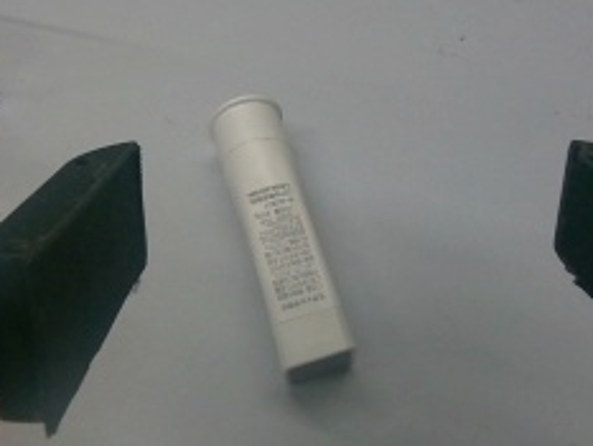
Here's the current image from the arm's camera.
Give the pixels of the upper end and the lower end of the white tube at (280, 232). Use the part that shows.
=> (236, 98) and (327, 375)
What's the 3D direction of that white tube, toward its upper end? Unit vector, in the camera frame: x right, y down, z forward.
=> [-0.30, -0.84, 0.46]
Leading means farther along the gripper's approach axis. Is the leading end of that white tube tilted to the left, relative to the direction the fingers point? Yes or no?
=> yes
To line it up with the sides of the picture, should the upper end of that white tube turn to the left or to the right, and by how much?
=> turn it right by 18°
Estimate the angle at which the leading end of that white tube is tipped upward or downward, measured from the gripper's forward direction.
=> up by 35°
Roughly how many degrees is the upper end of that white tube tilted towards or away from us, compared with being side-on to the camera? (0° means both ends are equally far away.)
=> away by 29°
